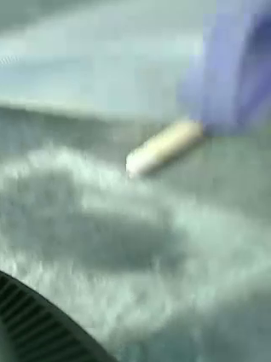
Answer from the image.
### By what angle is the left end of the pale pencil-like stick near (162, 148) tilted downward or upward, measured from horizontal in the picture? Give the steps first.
Ends: left (126, 171); right (201, 124)
Result: Down by 32 degrees

